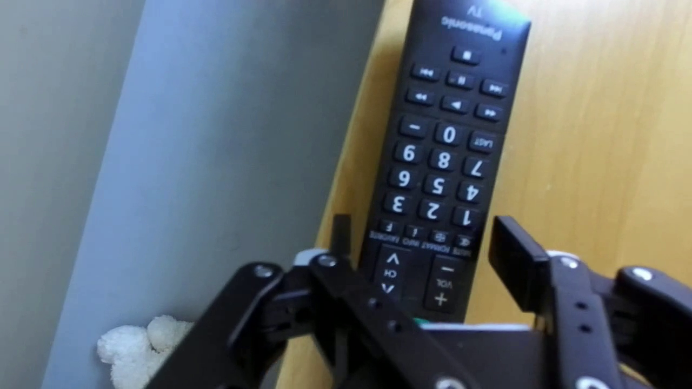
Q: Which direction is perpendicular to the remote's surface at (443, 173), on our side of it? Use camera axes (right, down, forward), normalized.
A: x=0.06, y=0.04, z=-1.00
